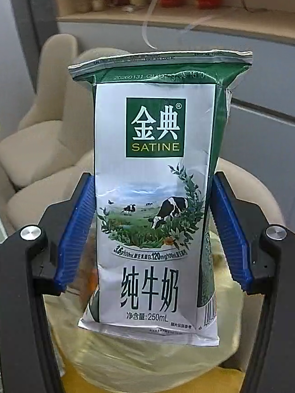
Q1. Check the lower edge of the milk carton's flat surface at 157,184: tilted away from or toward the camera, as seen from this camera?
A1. Away.

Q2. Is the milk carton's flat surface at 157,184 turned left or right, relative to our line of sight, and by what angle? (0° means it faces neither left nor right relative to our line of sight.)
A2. 3° left.

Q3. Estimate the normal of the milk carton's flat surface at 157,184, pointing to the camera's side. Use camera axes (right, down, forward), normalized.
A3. x=-0.08, y=0.24, z=-0.97

